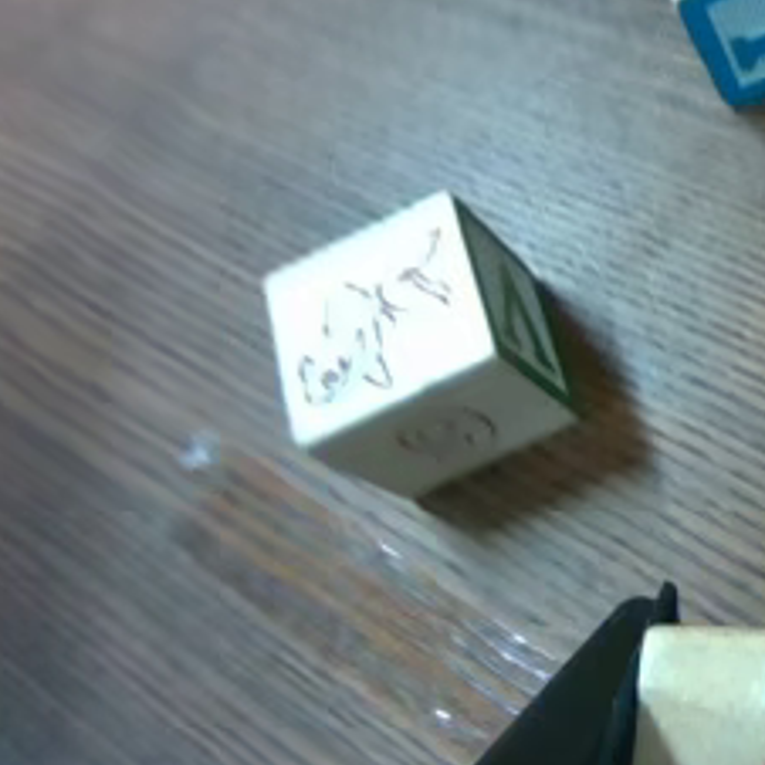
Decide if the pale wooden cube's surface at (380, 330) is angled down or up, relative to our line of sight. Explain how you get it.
Normal (right, down, forward): [-0.52, -0.33, -0.78]
Result: up
